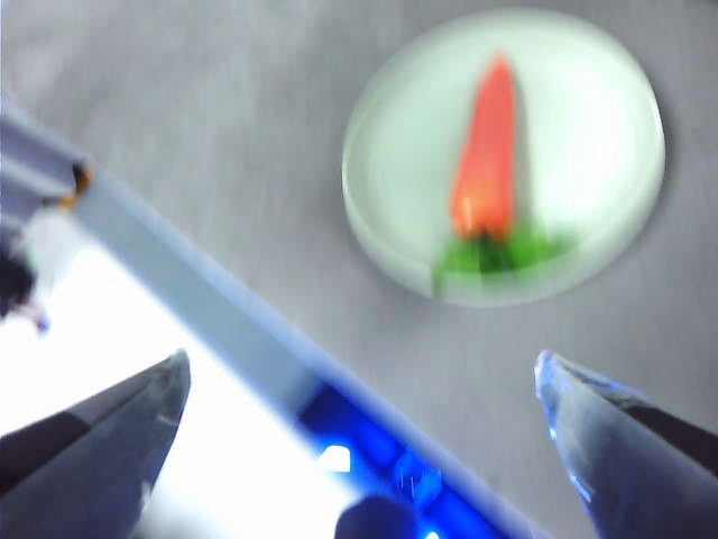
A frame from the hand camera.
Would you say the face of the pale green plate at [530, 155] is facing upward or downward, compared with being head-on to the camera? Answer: up
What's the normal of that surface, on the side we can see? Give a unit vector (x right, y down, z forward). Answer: (-0.35, -0.27, -0.90)
